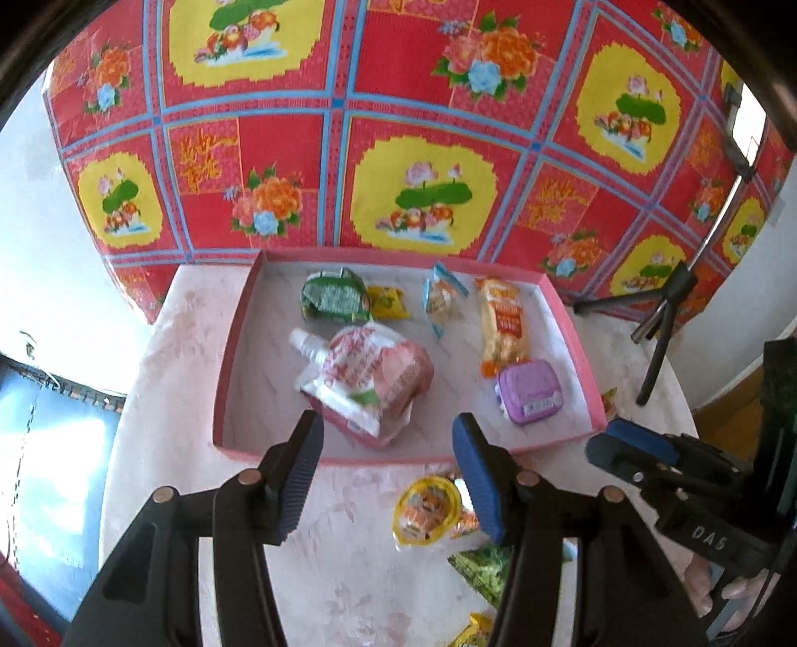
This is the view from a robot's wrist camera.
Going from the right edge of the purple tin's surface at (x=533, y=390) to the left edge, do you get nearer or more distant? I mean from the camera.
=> nearer
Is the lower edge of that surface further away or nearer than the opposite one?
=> nearer
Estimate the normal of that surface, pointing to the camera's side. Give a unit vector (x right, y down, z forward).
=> [0.22, -0.49, -0.84]
